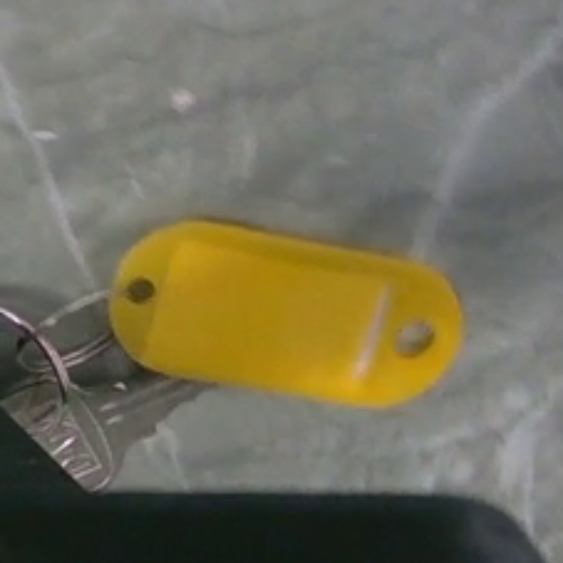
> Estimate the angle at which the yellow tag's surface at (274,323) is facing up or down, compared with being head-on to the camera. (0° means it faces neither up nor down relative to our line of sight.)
down by 21 degrees
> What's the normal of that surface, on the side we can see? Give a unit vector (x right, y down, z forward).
x=0.14, y=0.32, z=-0.94
